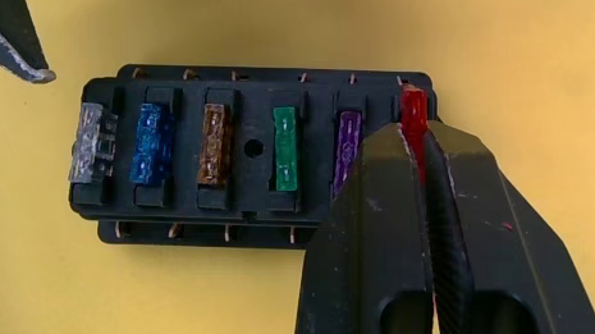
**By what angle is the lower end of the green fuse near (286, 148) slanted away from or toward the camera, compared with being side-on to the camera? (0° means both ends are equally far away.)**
5° toward the camera

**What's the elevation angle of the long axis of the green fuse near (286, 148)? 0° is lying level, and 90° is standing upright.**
1°

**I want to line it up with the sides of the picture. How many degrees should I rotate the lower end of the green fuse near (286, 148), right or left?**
turn it 1° left

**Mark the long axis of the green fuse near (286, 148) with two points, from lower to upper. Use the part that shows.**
(287, 191) and (285, 106)

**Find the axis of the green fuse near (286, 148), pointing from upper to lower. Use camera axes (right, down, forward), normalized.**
(0.03, 1.00, -0.04)

